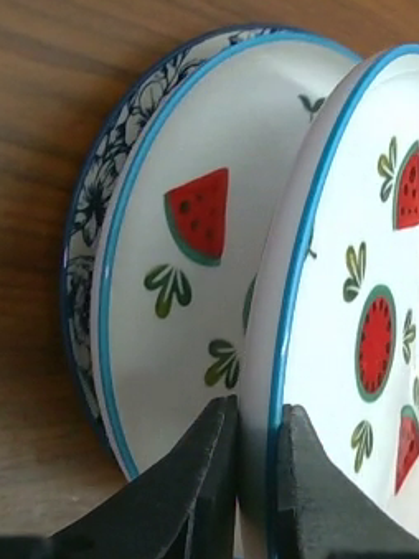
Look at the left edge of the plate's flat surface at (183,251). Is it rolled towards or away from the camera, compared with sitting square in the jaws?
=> Towards the camera
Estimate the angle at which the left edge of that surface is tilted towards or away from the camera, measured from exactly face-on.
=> 39° towards the camera
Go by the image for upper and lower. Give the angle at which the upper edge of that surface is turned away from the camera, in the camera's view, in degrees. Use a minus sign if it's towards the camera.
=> -4
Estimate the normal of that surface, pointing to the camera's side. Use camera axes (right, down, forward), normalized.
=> x=0.66, y=0.08, z=-0.75
